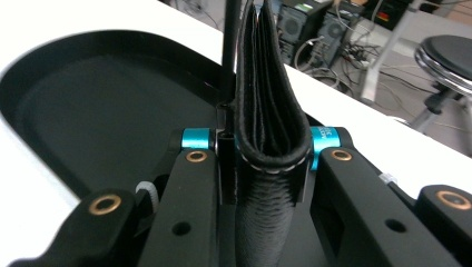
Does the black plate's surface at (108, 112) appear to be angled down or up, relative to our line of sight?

up

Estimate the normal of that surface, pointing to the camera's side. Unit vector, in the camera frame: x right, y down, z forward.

(0.13, -0.65, -0.75)

